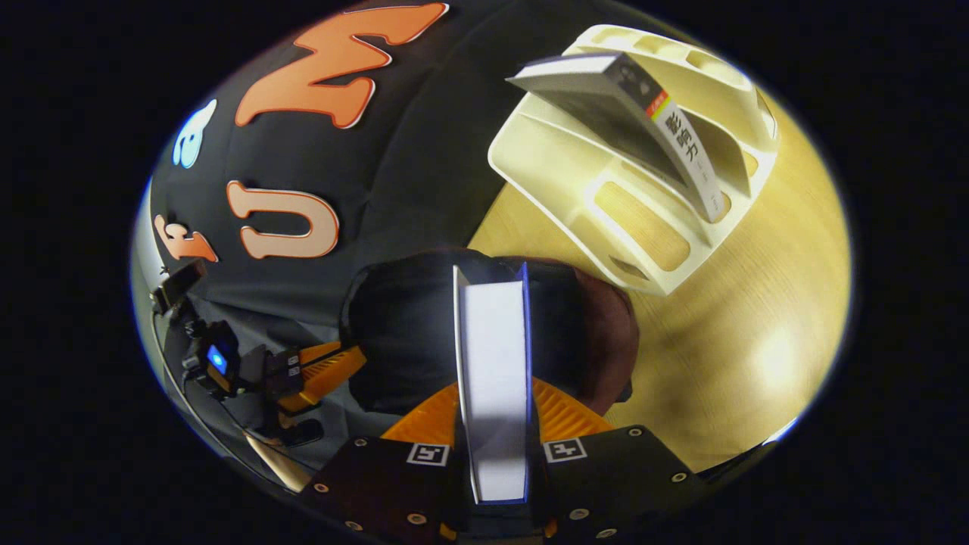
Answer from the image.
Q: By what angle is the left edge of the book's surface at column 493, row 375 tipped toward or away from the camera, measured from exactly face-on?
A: 5° away from the camera.
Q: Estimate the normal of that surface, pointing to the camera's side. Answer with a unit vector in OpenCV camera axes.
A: (-0.12, -0.28, -0.95)
